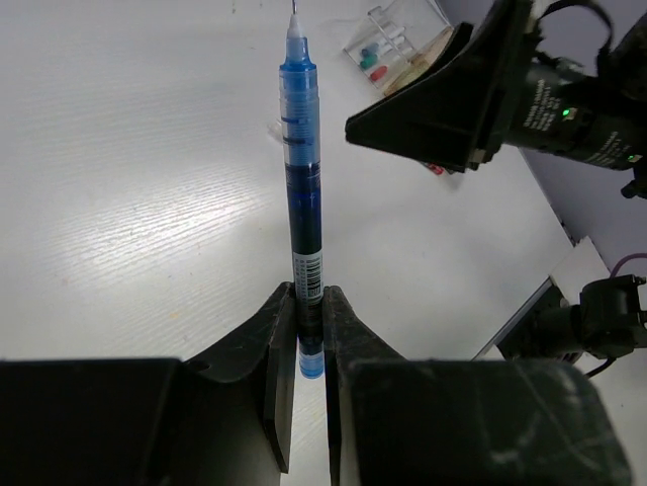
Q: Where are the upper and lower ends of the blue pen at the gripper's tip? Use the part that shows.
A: x=295, y=0 and x=313, y=378
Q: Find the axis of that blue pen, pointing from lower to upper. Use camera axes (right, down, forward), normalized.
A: [-0.02, -0.87, -0.49]
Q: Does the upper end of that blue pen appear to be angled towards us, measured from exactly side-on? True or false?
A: true
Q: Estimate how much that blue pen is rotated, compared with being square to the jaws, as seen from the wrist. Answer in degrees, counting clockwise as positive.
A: -1
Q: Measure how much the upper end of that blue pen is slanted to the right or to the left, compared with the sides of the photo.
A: 3 degrees left
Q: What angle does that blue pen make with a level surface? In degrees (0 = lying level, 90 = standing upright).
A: 41 degrees
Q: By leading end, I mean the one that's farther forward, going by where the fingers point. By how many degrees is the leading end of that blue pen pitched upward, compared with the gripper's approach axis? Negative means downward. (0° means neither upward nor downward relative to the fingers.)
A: 69
